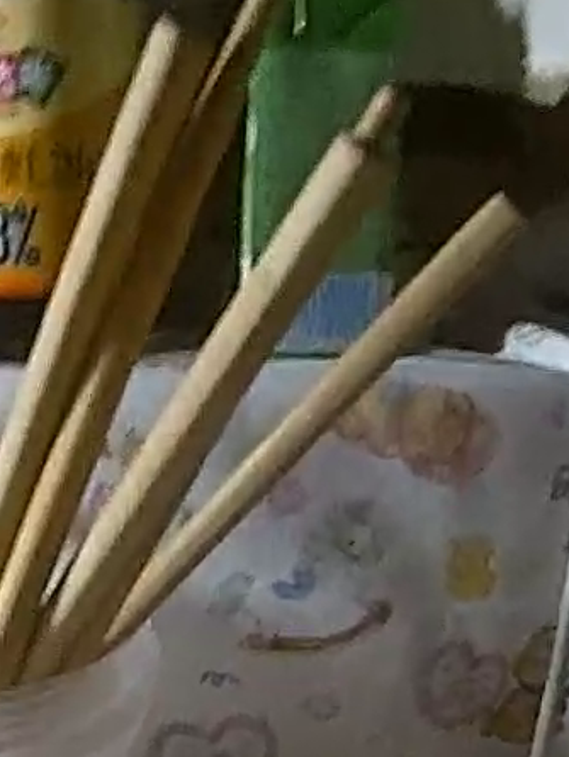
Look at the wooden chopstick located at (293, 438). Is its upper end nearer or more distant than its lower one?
Nearer
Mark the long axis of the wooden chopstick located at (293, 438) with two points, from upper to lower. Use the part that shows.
(512, 203) and (71, 673)
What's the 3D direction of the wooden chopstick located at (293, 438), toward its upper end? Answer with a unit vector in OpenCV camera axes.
(0.63, -0.70, -0.34)
